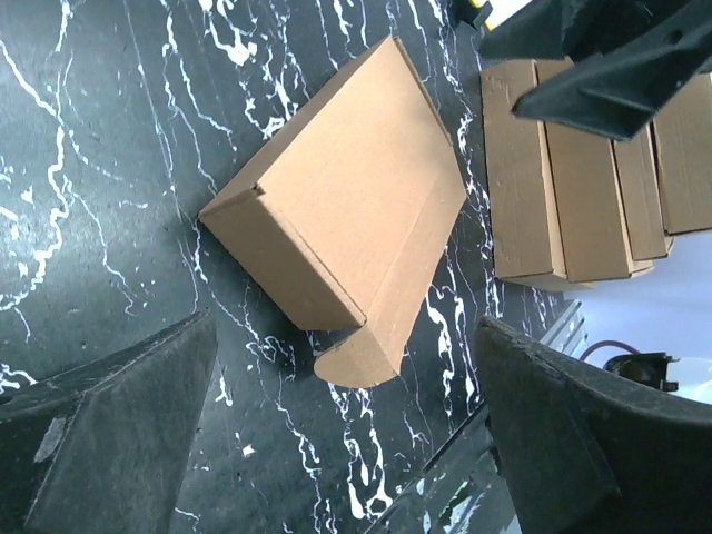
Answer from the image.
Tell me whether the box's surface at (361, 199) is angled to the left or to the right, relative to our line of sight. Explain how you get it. Normal (right, down, forward): x=0.76, y=-0.13, z=-0.63
Result: right
